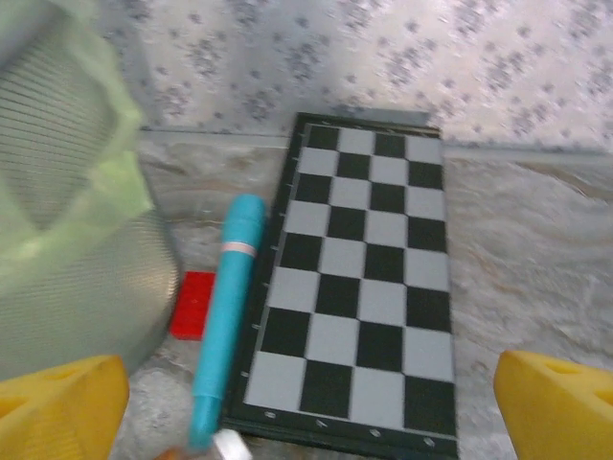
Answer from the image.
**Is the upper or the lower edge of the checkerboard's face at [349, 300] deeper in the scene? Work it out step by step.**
Normal (right, down, forward): [0.00, -0.55, -0.83]
Result: upper

